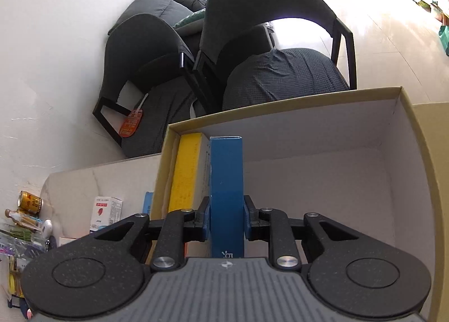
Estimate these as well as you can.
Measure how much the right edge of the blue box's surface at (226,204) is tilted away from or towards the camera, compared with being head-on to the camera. 0°
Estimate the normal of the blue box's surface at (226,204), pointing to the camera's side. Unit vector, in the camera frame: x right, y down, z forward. (0.00, -0.16, -0.99)
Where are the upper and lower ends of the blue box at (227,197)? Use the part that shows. (224,136) and (229,257)
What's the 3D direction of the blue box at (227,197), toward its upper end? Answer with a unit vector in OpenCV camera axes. (-0.04, -0.99, 0.16)
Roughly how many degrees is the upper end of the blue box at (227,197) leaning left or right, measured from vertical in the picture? 2° left
